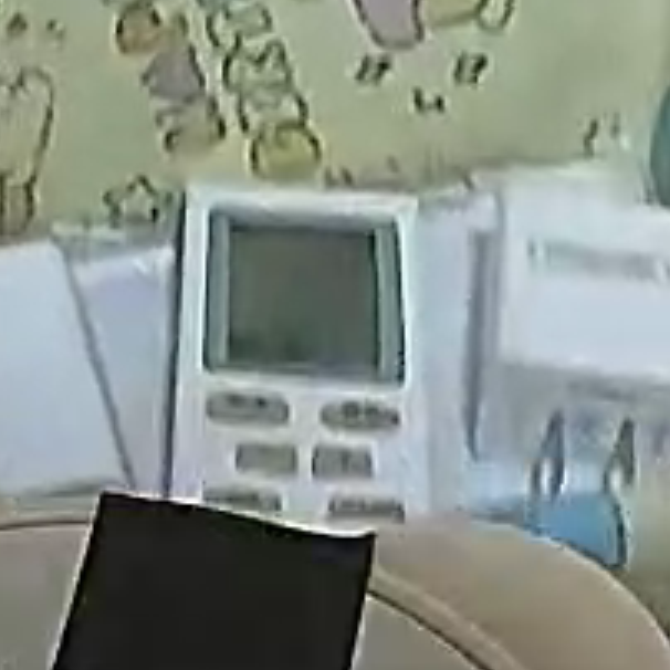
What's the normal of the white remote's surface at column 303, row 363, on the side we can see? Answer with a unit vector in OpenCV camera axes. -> (0.11, -0.66, -0.75)
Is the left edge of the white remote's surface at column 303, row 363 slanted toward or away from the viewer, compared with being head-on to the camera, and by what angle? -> 7° toward
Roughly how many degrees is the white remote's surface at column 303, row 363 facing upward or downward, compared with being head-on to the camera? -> 40° up
